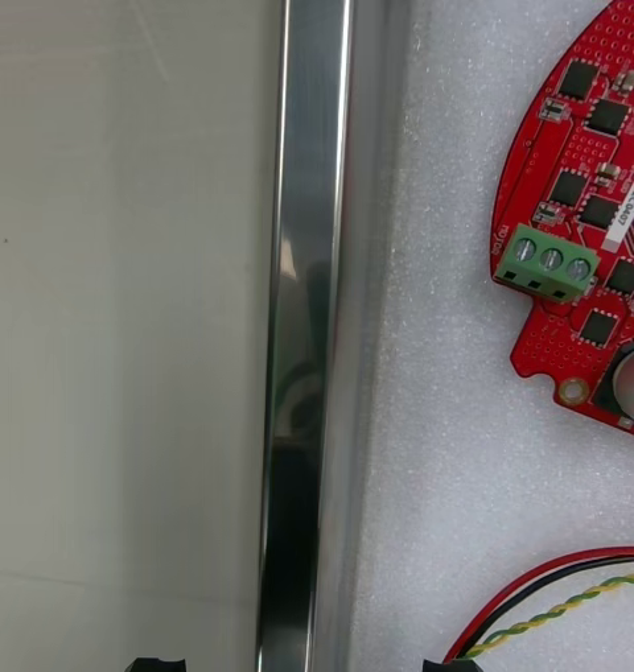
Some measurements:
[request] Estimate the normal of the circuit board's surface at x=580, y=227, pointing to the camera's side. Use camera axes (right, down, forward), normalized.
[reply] [-0.26, 0.06, -0.96]
